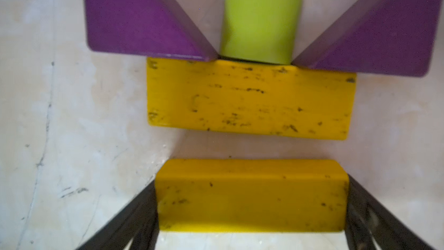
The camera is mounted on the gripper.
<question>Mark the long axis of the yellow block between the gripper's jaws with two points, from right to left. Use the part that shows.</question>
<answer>(352, 193) and (151, 201)</answer>
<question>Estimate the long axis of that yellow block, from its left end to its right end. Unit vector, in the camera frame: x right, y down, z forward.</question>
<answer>(0.99, -0.02, -0.12)</answer>
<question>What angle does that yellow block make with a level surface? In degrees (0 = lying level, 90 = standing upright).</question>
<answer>0 degrees</answer>
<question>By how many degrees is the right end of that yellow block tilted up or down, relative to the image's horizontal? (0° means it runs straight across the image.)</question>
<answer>up by 2 degrees</answer>
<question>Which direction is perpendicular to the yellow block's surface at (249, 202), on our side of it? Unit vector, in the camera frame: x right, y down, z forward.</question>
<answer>(-0.11, 0.28, -0.95)</answer>
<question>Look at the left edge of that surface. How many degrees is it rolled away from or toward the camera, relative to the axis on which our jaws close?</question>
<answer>toward by 1 degree</answer>
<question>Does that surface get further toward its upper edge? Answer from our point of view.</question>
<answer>no</answer>
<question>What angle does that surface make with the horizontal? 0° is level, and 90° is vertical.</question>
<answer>3 degrees</answer>
